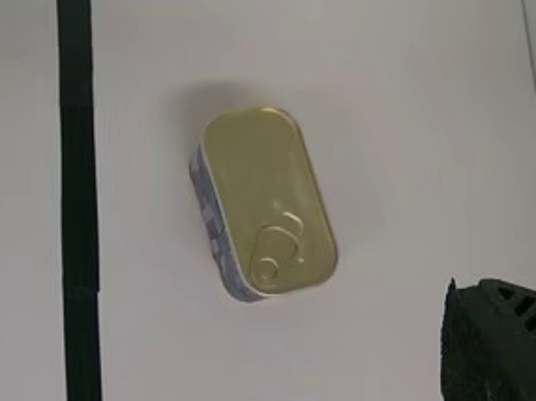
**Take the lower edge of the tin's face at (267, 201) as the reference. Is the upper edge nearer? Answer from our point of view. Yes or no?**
no

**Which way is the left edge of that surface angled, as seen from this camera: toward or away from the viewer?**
toward

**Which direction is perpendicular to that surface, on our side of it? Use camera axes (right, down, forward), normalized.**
x=0.27, y=-0.25, z=-0.93

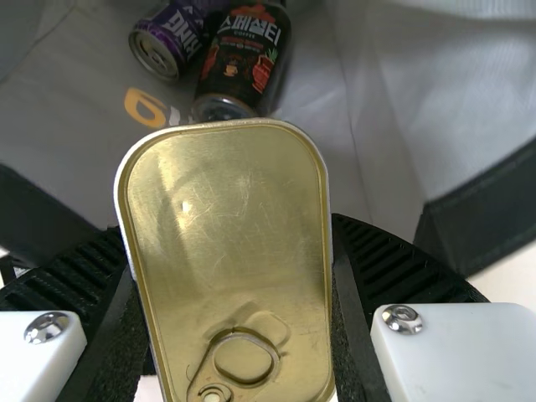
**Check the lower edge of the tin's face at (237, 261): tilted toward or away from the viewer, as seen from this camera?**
away

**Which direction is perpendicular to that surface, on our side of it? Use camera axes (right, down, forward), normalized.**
x=0.12, y=0.14, z=-0.98

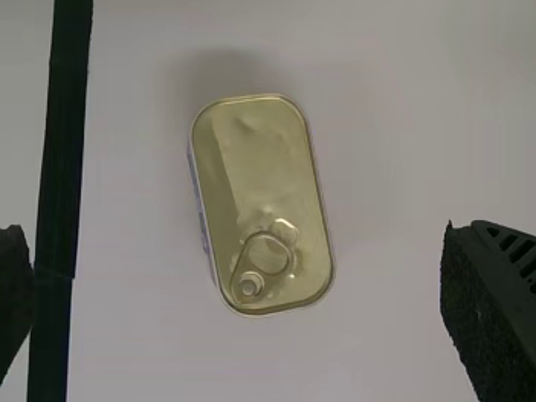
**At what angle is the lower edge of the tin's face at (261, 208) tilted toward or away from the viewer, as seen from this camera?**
toward by 2°

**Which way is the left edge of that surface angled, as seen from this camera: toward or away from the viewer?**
toward

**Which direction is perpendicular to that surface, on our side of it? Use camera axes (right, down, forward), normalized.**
x=0.17, y=-0.05, z=-0.98

